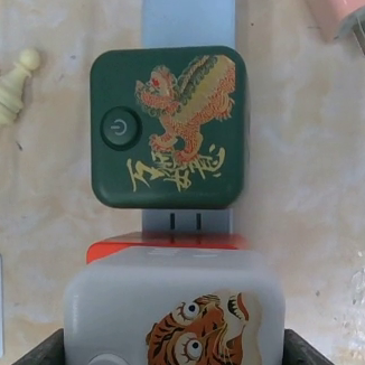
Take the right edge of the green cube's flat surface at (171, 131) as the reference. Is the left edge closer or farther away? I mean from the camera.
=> farther away
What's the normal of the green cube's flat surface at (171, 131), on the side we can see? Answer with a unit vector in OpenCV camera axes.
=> (-0.16, -0.05, -0.99)
